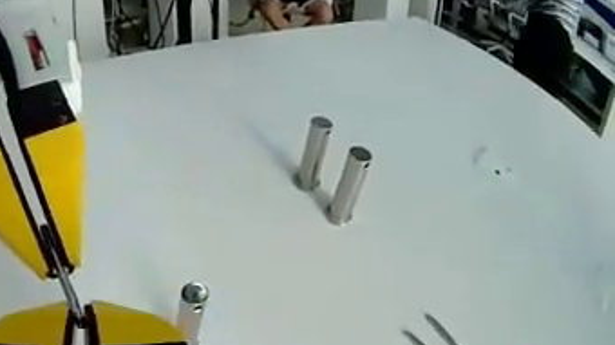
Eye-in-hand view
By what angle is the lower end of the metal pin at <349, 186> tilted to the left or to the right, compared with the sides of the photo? 20 degrees to the left
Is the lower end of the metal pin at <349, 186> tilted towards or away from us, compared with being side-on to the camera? Away from us
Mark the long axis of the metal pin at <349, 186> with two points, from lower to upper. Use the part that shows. <334, 223> and <363, 147>
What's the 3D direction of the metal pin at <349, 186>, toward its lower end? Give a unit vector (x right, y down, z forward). x=-0.24, y=0.79, z=0.56
